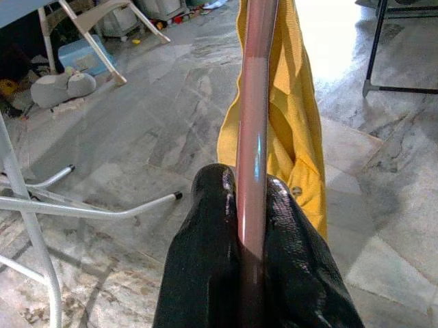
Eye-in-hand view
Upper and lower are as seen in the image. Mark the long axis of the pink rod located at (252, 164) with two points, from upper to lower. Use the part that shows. (256, 0) and (248, 327)
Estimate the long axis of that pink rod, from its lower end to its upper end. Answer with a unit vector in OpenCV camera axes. x=0.07, y=-0.93, z=0.36
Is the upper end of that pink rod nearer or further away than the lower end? Further away
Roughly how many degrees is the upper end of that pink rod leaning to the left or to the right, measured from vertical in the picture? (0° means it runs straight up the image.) 1° right
